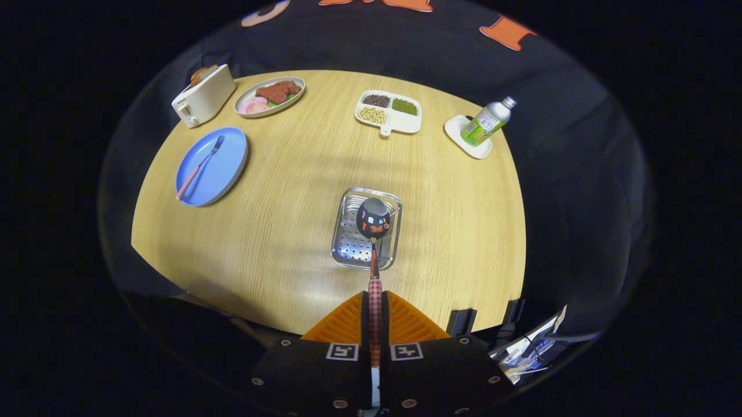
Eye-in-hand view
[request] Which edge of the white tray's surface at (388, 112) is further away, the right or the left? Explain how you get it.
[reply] Normal (right, down, forward): (0.12, -0.25, -0.96)
Result: Right
